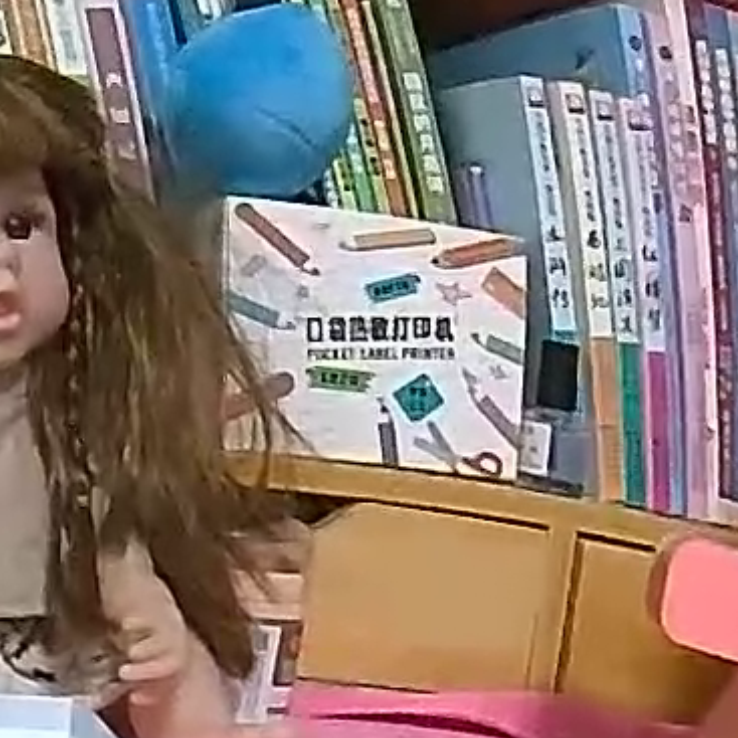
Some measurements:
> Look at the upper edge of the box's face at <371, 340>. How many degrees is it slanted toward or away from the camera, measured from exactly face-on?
1° away from the camera
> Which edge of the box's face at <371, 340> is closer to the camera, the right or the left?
the left edge
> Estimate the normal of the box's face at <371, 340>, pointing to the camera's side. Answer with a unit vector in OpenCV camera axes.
[0.34, 0.00, -0.94]
